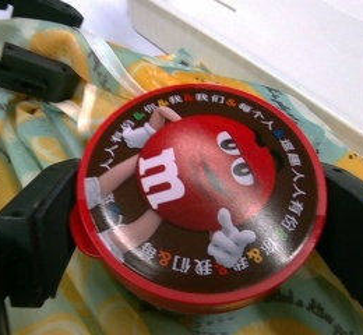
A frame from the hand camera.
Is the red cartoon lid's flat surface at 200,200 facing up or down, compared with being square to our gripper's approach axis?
up
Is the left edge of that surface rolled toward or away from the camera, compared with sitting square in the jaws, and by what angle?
away by 5°
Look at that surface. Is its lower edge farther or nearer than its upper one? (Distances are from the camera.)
nearer
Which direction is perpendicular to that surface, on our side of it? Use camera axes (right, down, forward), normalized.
[-0.03, -0.46, -0.89]
